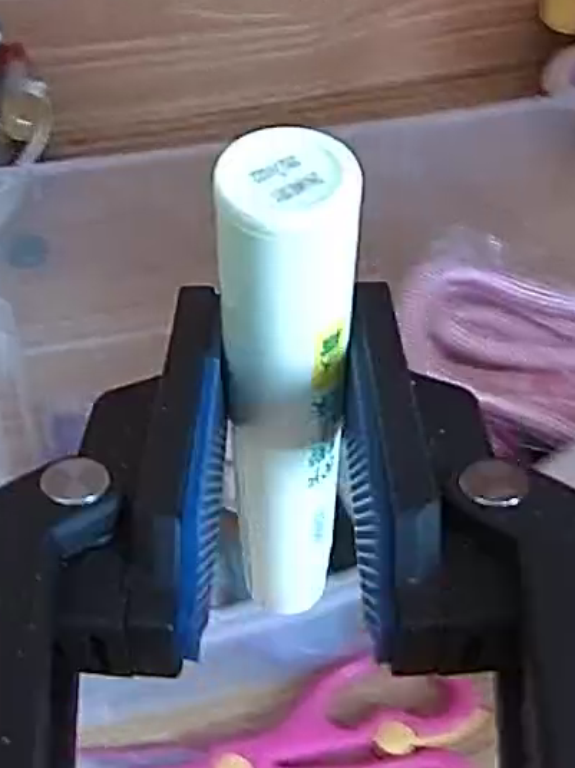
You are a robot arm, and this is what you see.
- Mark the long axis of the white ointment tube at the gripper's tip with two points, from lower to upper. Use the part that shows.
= (292, 612) and (286, 128)
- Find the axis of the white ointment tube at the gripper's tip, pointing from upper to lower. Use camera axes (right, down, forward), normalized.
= x=0.01, y=0.64, z=0.77
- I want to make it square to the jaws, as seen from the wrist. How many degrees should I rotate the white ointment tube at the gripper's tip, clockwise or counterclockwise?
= Turn it clockwise by 1 degree.
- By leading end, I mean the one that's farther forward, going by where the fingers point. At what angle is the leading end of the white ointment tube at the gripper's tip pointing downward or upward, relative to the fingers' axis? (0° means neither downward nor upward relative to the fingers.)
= Downward by 74 degrees.
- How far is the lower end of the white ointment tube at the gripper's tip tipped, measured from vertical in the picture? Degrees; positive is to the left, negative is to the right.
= -1
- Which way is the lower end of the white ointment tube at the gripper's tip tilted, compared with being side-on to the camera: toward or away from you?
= Away from me.
